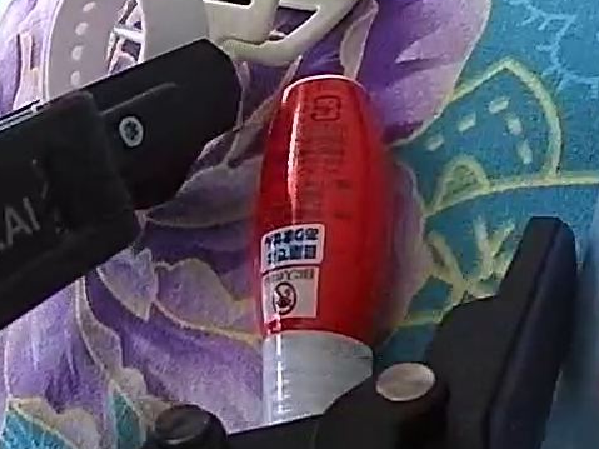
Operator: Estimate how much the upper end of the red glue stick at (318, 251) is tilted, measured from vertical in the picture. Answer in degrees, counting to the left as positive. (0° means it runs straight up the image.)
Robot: -2
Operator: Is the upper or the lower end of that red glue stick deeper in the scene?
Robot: Upper
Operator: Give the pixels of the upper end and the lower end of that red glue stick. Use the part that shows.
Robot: (330, 75) and (320, 428)
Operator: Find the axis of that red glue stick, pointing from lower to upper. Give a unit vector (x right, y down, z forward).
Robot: (0.08, -0.91, 0.42)
